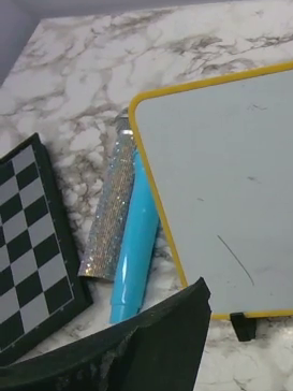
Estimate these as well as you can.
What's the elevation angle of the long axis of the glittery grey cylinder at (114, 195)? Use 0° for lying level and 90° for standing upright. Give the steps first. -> Ends: upper (132, 111); lower (97, 279)
Axis, lower to upper (right, down, forward): (0.17, -0.91, 0.37)
Up: (-0.63, -0.44, -0.65)
Result: 3°
